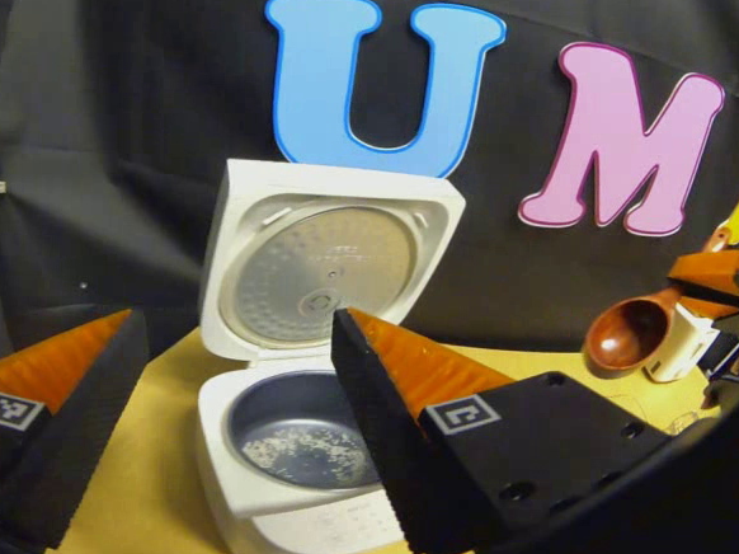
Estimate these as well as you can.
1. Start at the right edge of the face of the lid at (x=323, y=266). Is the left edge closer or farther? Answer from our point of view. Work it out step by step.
Normal (right, down, forward): x=0.45, y=0.63, z=-0.63
Result: Closer
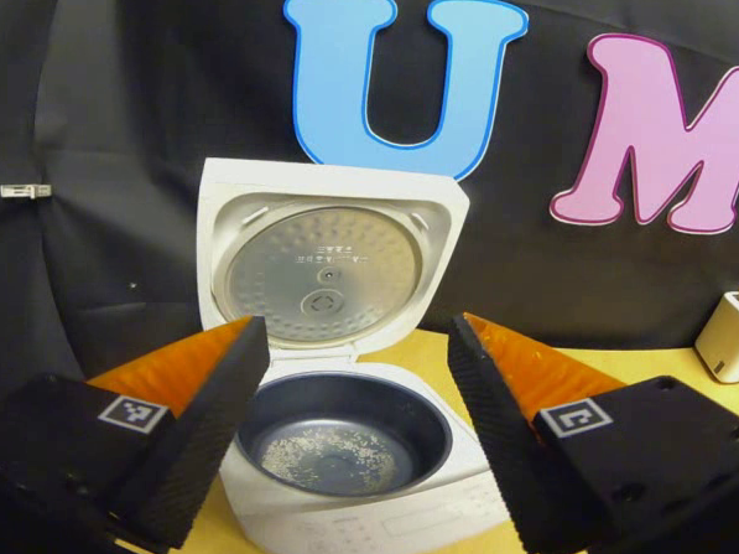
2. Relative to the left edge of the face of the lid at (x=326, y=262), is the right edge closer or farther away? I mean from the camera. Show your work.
Normal (right, down, forward): x=0.33, y=0.65, z=-0.69
Result: Farther away
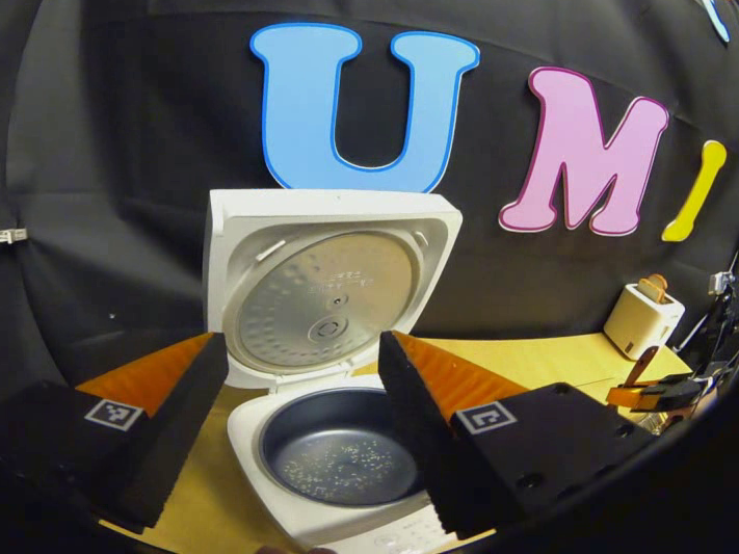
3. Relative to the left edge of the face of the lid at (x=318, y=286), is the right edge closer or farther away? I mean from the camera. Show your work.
Normal (right, down, forward): x=0.55, y=0.58, z=-0.60
Result: Farther away
